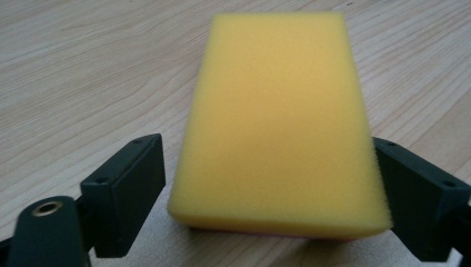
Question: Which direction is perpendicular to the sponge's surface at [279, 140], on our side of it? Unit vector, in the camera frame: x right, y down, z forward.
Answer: x=-0.07, y=-0.50, z=-0.86

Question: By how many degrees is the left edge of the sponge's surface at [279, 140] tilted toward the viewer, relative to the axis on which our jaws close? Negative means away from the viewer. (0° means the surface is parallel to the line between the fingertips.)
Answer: -4

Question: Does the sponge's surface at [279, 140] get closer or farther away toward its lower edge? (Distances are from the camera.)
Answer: Closer.

